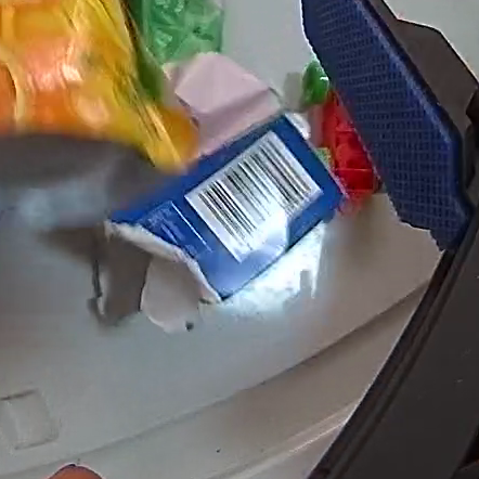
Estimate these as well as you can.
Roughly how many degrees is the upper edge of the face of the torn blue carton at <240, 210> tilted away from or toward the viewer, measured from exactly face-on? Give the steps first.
Normal (right, down, forward): (0.33, -0.03, -0.94)
Result: 5° away.

